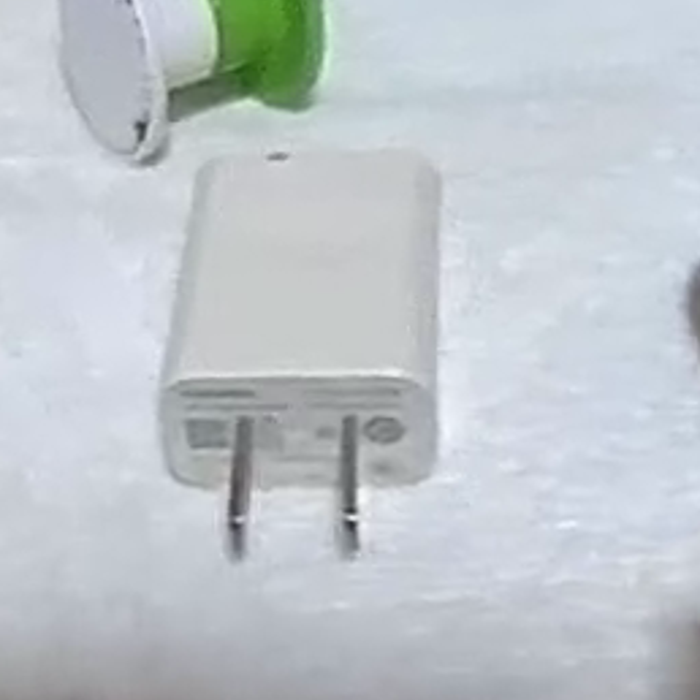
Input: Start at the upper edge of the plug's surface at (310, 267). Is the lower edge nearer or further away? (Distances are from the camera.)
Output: nearer
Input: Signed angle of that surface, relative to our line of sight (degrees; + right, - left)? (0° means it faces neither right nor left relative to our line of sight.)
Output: -5
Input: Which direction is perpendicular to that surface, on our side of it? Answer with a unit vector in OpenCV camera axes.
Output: (-0.05, -0.71, -0.70)
